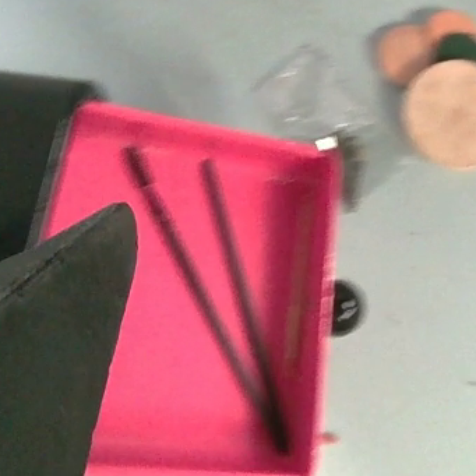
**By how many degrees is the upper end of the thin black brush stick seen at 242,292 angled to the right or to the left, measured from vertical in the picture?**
to the left by 16°

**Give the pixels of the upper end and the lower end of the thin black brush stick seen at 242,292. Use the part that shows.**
205,159 and 284,437

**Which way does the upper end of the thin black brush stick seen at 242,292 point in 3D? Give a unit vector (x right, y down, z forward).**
(-0.28, -0.95, 0.13)

